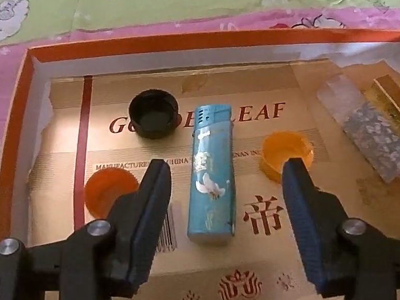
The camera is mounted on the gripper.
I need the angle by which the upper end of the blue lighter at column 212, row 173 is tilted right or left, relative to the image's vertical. 1 degree right
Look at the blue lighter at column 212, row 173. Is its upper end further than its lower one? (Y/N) Y
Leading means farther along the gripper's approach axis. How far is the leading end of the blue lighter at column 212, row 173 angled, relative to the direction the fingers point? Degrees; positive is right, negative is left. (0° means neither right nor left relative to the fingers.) -1
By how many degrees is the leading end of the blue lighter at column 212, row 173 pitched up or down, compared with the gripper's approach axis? 31 degrees up
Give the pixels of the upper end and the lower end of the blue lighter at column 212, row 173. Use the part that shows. column 213, row 103 and column 211, row 242
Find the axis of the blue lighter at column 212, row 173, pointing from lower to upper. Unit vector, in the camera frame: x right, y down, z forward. x=0.04, y=-0.85, z=0.52
